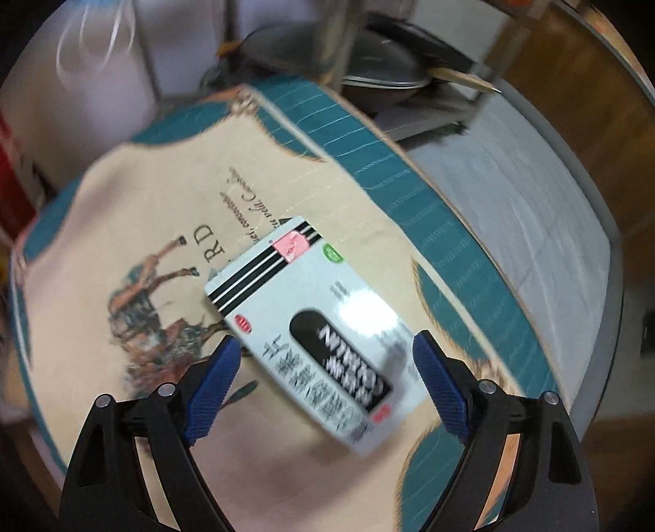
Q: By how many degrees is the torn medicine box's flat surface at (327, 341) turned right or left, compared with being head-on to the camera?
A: 8° right
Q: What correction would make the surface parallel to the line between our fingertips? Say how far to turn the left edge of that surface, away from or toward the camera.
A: turn it 8° away from the camera
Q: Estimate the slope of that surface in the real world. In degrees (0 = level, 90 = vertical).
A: 1°
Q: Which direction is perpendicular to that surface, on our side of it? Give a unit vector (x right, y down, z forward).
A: (0.14, -0.30, -0.94)
